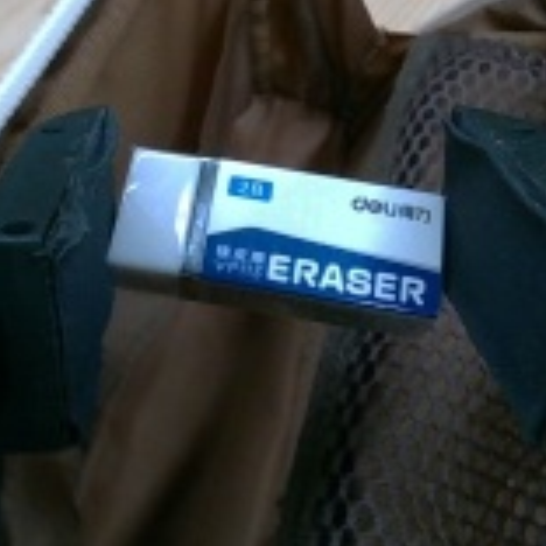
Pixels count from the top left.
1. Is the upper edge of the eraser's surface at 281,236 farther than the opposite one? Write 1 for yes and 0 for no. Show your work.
Normal (right, down, forward): [0.09, -0.31, -0.95]
Result: 1
